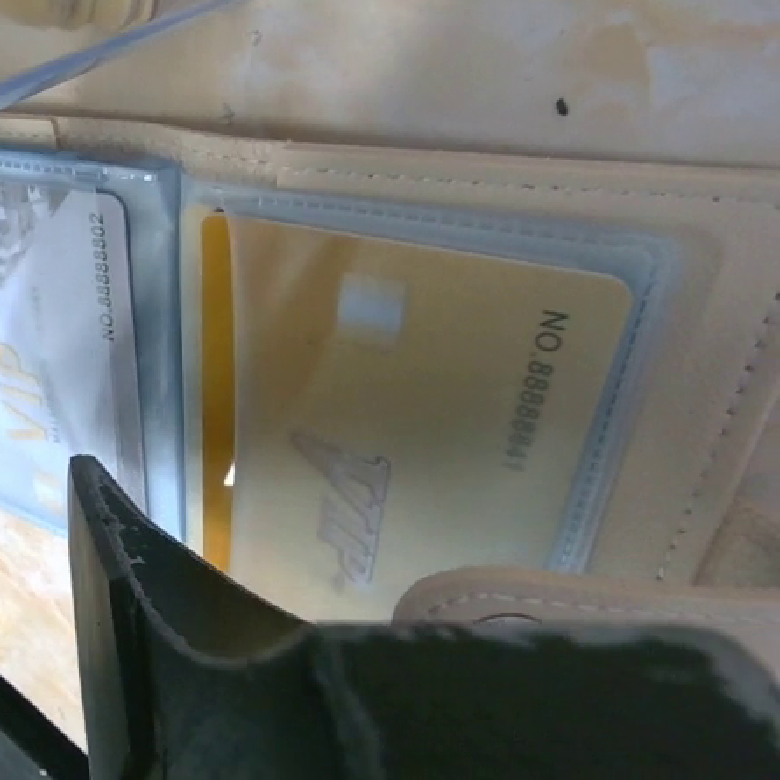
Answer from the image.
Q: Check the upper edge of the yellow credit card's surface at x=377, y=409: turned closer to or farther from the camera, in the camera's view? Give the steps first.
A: Normal (right, down, forward): x=-0.32, y=0.49, z=-0.81
Result: Closer
